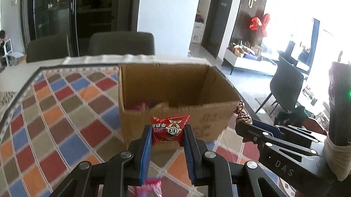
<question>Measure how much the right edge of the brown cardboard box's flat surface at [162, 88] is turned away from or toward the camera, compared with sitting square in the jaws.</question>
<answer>15 degrees away from the camera.</answer>
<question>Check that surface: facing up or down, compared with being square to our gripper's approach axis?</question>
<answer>Down.</answer>
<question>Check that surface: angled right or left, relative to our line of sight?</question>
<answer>Right.</answer>
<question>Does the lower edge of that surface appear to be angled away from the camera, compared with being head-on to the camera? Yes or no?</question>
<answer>Yes.</answer>
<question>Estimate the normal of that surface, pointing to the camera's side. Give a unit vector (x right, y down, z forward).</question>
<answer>(0.30, 0.65, -0.70)</answer>
